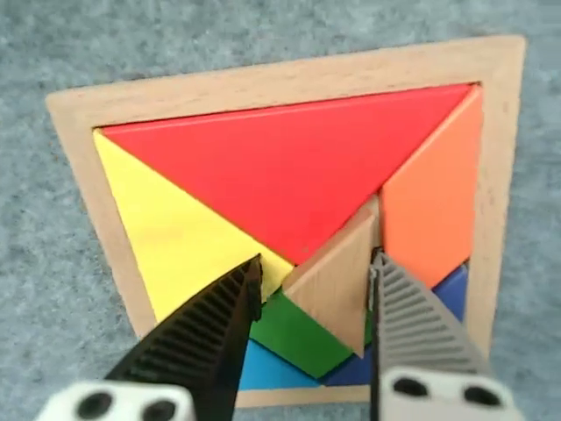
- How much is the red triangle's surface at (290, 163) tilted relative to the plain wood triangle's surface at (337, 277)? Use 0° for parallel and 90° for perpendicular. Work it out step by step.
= Normal (right, down, forward): (-0.04, 0.45, -0.89)
Other normal: (-0.03, 0.38, -0.93)
Result: 4°
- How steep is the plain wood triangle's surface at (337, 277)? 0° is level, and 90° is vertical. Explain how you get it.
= Normal (right, down, forward): (-0.03, 0.38, -0.93)
Up: (-0.04, 0.44, -0.90)
Result: 4°
